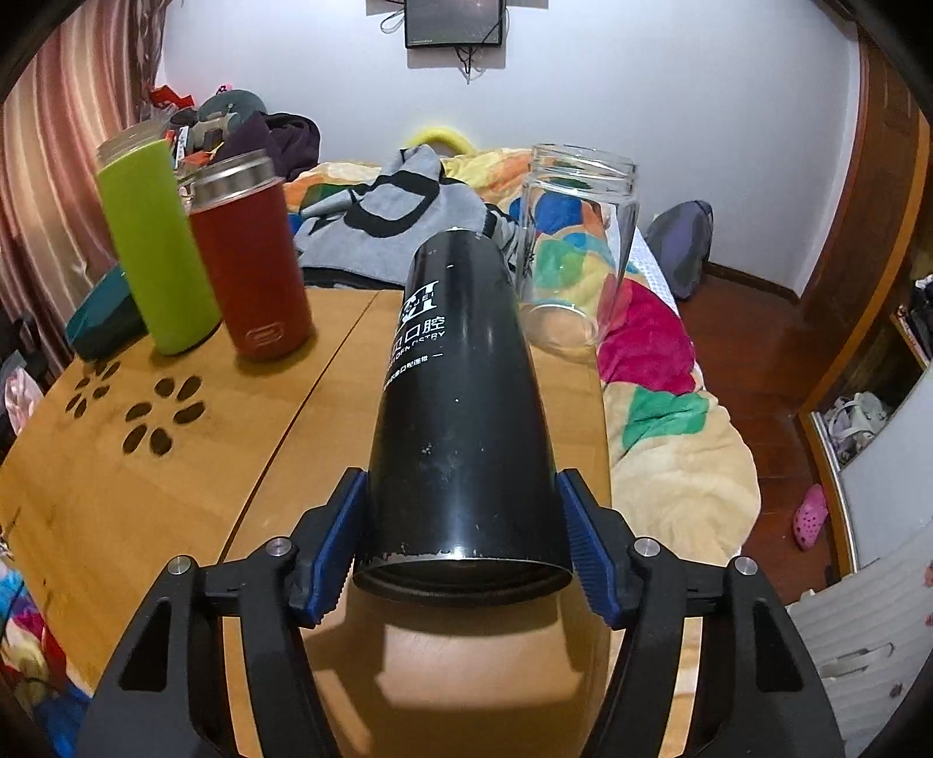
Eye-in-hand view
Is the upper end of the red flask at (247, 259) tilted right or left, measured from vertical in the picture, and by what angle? left by 16°
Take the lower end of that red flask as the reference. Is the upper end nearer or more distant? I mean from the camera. nearer
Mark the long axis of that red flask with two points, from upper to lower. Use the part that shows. (224, 160) and (281, 356)
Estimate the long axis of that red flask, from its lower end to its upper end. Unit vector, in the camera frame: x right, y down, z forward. (-0.03, -0.76, -0.65)
